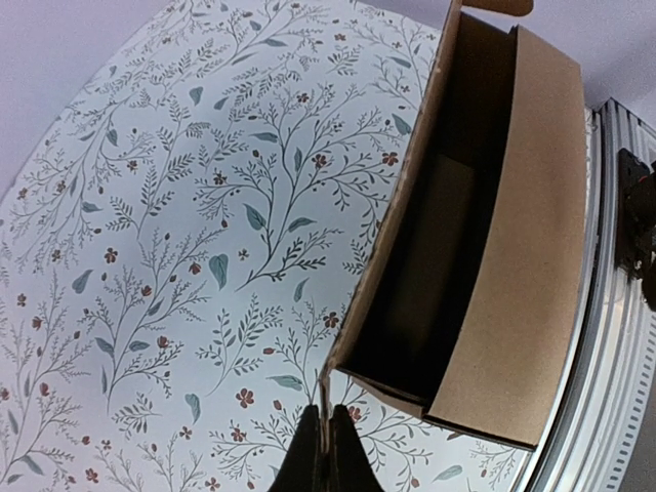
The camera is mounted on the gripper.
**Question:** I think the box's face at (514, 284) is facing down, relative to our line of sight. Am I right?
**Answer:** No

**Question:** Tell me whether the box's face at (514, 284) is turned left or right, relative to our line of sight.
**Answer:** Right

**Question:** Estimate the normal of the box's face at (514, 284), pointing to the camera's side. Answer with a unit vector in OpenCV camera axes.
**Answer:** x=0.09, y=-0.27, z=-0.96

